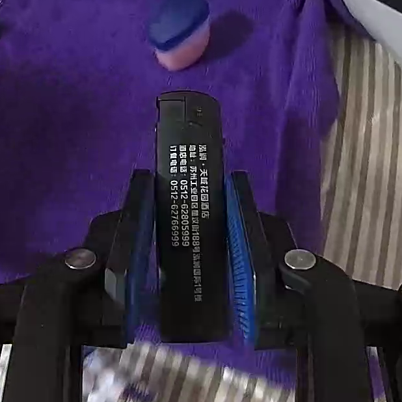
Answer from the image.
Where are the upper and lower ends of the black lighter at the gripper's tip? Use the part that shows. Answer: (188, 90) and (193, 342)
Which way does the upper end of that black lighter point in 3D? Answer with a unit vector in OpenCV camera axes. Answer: (-0.03, -0.98, 0.19)
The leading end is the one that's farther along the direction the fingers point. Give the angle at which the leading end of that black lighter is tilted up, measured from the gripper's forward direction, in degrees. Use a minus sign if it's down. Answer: 47
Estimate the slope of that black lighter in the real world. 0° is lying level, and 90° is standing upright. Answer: 3°.
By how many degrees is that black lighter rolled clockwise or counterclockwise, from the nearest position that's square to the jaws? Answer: Counterclockwise by 2°.
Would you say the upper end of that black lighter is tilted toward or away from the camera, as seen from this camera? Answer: Away from the camera.
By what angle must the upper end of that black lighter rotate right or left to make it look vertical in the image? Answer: Turn it right by 1°.
